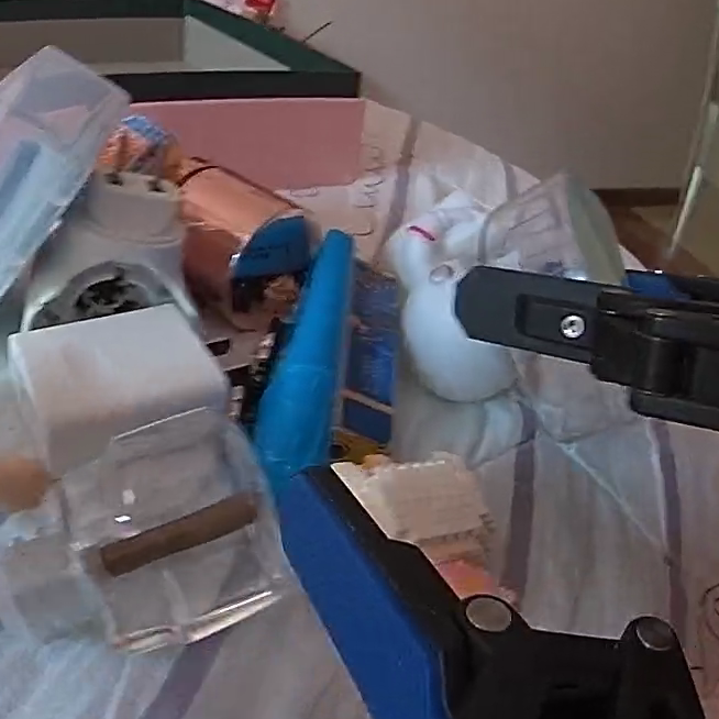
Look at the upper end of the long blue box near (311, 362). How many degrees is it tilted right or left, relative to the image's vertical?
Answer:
Right by 12 degrees.
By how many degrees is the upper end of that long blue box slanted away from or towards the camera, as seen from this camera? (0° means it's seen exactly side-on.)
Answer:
Away by 48 degrees.
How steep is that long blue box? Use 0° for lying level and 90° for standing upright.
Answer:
8 degrees.
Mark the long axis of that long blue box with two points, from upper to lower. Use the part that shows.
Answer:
(335, 230) and (278, 491)
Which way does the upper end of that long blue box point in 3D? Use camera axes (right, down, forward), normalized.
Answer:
x=0.09, y=-0.68, z=0.72
